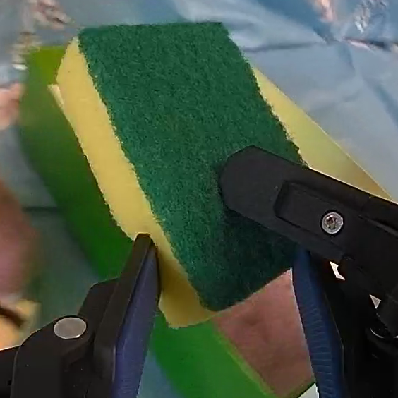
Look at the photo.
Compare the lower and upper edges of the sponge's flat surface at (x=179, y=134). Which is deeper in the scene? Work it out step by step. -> Normal (right, down, forward): [0.47, -0.35, -0.81]
Result: The upper edge
